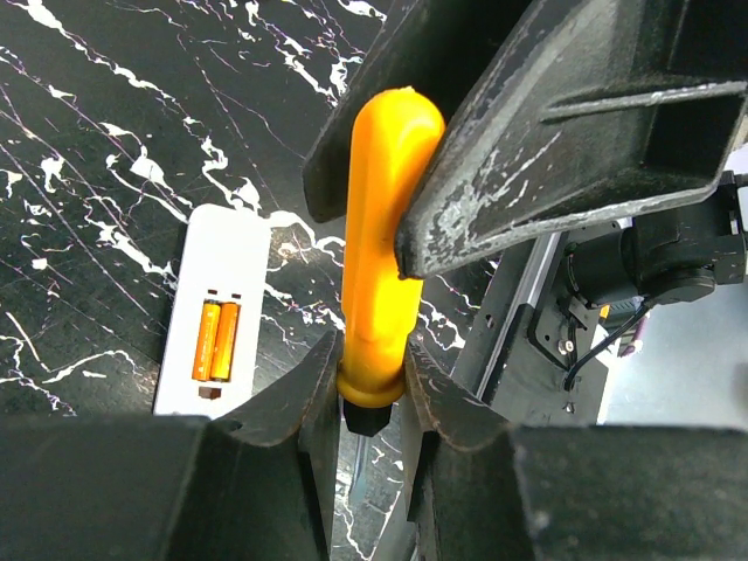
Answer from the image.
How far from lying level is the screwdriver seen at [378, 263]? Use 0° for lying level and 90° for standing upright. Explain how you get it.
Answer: Ends: upper [386, 86]; lower [370, 435]
Axis, lower to upper (right, down, forward): x=0.03, y=-0.80, z=-0.59
Up: x=0.49, y=-0.24, z=-0.84
Result: 45 degrees
